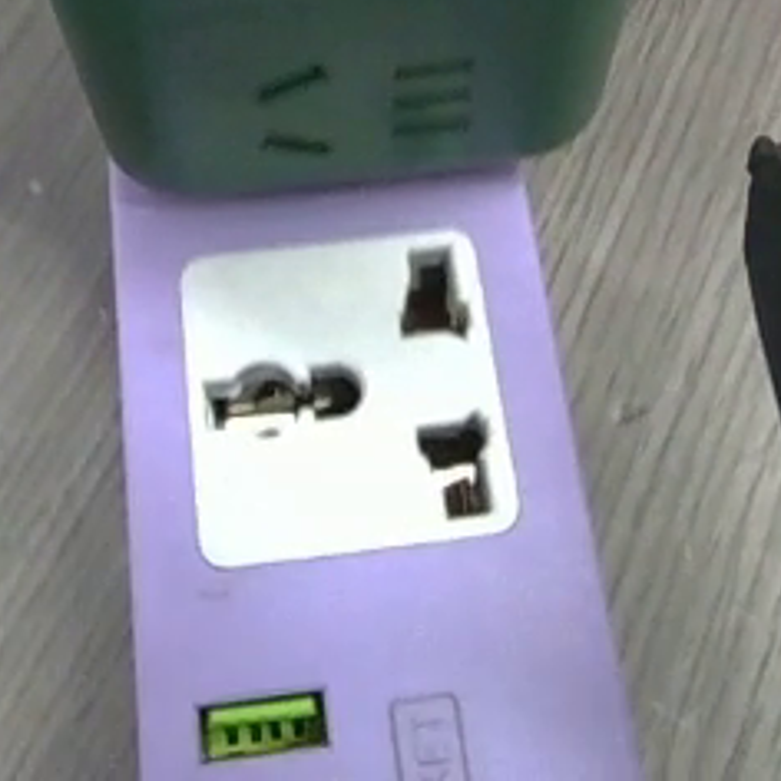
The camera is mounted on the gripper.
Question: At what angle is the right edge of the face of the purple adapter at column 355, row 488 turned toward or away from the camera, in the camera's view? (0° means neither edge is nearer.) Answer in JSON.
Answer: {"direction": "none", "degrees": 0}

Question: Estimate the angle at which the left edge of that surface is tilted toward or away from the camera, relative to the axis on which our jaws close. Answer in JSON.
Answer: {"direction": "none", "degrees": 0}

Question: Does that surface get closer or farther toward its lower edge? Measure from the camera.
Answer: Closer

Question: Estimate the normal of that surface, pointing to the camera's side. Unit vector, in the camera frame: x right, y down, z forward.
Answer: [0.02, -0.23, -0.97]

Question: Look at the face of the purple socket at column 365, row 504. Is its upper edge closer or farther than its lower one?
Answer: Farther

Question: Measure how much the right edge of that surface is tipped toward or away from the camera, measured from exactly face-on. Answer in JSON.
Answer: {"direction": "none", "degrees": 0}

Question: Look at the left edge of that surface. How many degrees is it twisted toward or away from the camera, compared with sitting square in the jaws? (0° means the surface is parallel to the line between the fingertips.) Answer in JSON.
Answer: {"direction": "none", "degrees": 0}

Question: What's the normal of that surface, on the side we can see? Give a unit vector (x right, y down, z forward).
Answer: [0.02, -0.23, -0.97]

